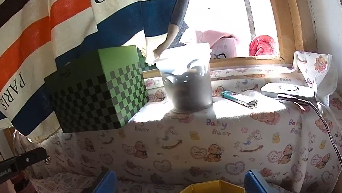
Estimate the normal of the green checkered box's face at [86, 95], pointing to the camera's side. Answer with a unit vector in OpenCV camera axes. [-0.23, 0.32, -0.92]
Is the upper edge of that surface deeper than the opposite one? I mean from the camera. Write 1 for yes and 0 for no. 0
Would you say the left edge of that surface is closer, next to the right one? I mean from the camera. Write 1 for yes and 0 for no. 0
